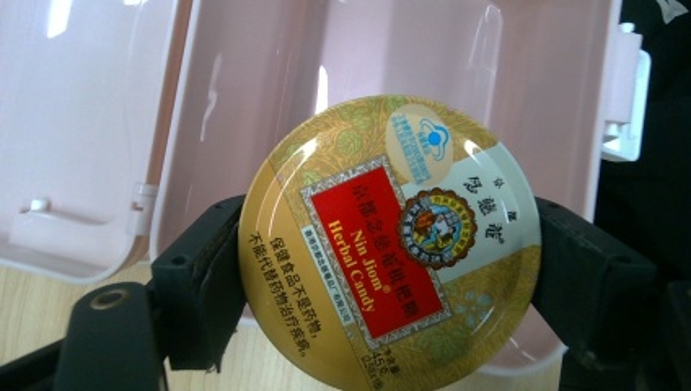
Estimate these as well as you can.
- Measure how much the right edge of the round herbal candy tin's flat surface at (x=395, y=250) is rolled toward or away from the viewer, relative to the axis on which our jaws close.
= 1° away from the viewer
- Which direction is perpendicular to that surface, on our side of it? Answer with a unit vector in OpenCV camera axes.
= (0.02, 0.04, -1.00)
